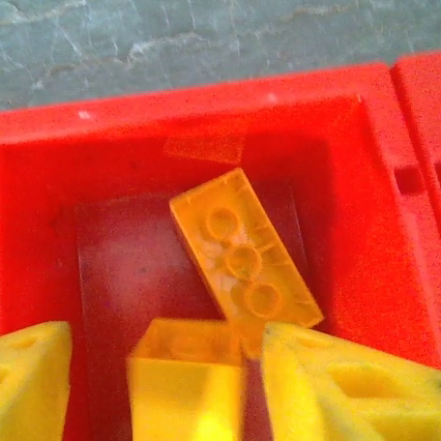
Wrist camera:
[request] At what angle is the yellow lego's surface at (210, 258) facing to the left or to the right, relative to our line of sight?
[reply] 13 deg right
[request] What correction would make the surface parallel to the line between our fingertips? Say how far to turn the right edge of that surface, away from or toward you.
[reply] turn it 7 deg toward me
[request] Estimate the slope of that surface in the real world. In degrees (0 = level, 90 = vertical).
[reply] 10 deg
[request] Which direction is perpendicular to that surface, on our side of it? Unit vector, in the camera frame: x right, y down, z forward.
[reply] x=0.24, y=-0.24, z=-0.94
